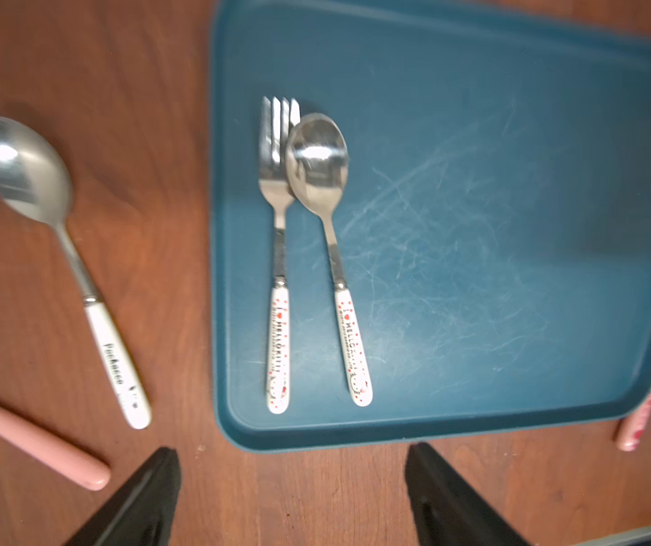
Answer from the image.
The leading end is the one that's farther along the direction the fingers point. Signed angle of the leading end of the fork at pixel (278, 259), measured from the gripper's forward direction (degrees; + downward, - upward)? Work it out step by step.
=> Ends: upper (273, 97); lower (282, 413)
Axis, lower to upper (right, down, forward): (-0.01, -0.99, -0.15)
Fingers: (-0.08, -0.44, 0.89)
Result: -72
